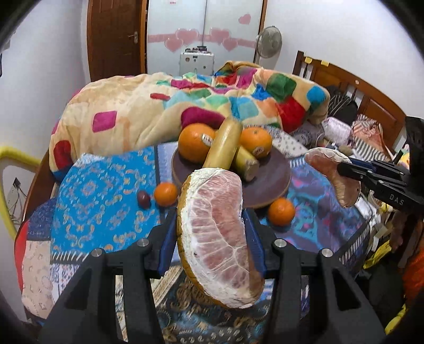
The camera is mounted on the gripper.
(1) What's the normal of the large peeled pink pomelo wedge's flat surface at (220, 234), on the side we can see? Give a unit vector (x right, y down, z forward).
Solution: [0.36, -0.60, -0.72]
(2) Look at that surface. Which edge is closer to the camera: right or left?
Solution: the left edge
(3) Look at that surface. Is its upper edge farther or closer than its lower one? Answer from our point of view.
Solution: farther
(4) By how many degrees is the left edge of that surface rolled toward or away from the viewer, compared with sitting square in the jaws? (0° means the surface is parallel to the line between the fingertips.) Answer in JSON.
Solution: {"direction": "toward", "degrees": 20}
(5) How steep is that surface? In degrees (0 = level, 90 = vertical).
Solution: 19°
